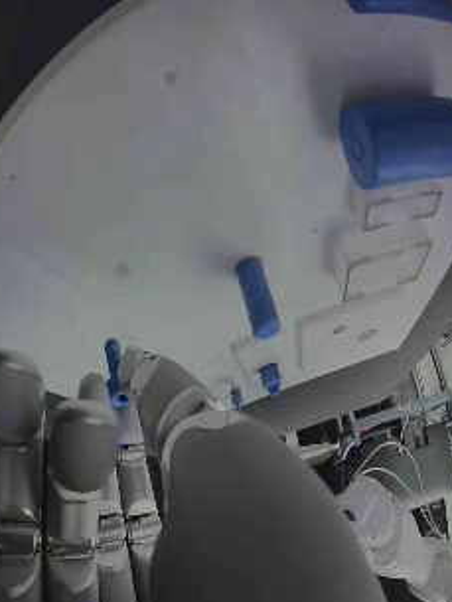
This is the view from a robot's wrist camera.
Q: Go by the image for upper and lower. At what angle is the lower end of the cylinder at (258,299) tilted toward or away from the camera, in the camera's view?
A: 29° toward
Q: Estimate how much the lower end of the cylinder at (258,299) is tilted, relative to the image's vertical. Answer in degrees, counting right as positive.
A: 18
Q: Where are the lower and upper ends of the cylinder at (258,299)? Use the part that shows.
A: (270,338) and (245,259)
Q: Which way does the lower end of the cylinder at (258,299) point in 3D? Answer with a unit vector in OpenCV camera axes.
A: [0.28, 0.82, -0.50]
